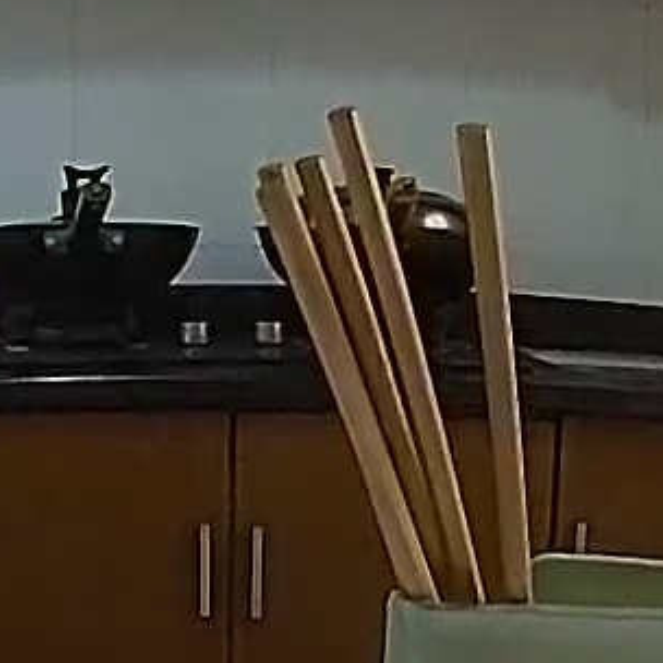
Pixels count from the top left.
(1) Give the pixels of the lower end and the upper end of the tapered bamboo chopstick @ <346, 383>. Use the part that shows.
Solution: <422, 604> and <264, 166>
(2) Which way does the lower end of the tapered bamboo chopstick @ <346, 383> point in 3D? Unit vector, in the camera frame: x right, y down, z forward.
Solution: x=0.31, y=0.88, z=0.36
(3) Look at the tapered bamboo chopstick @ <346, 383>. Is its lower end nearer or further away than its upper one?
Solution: Further away
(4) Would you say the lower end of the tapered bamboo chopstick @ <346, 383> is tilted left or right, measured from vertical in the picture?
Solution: Right
